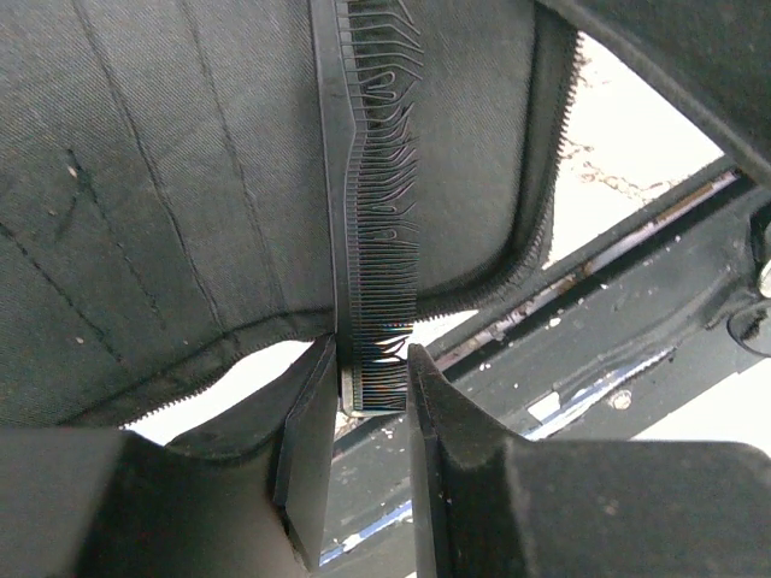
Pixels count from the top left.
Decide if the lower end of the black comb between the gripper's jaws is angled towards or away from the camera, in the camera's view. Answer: Away from the camera.
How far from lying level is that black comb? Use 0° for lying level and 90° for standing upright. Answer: 9 degrees.
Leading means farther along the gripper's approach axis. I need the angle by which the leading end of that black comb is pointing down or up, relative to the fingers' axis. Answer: 64 degrees up.
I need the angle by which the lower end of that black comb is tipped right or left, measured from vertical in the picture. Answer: 1 degree right.
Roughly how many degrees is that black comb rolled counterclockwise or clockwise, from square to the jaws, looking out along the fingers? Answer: 0 degrees.
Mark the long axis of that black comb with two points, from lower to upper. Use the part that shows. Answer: (375, 415) and (370, 0)
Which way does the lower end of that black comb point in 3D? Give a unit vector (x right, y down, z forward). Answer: [0.00, 0.92, 0.39]
